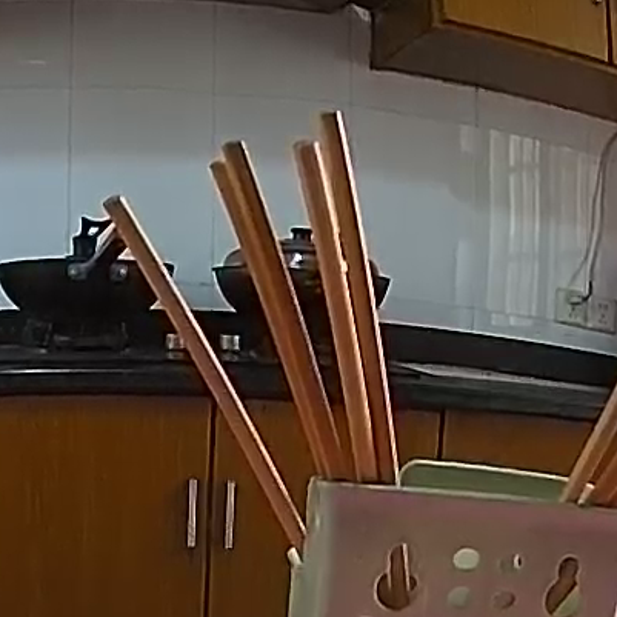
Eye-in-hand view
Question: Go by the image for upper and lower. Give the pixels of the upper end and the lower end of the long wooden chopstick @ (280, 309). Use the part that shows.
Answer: (222, 144) and (333, 478)

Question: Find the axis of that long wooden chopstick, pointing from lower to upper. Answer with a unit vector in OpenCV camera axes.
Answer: x=-0.27, y=-0.92, z=-0.27

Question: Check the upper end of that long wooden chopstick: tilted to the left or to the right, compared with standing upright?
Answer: Left

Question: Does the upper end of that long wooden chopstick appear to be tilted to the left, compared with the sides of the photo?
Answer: Yep

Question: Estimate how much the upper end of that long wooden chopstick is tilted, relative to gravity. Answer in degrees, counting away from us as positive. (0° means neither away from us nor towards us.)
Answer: -18

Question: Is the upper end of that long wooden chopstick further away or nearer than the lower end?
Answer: Nearer

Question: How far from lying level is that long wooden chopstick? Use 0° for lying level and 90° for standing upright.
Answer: 64°

